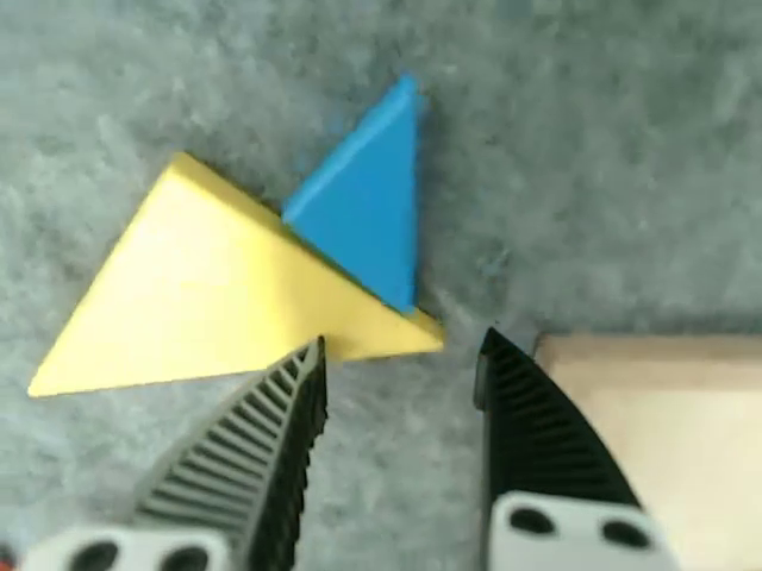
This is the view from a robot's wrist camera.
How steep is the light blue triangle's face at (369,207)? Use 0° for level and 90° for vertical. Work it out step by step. Normal (right, down, forward): x=0.06, y=0.57, z=-0.82
Up: x=0.04, y=0.54, z=-0.84
Result: 2 degrees
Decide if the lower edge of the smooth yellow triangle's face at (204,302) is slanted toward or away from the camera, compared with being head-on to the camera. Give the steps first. Normal (right, down, forward): x=0.06, y=0.54, z=-0.84
Result: away from the camera
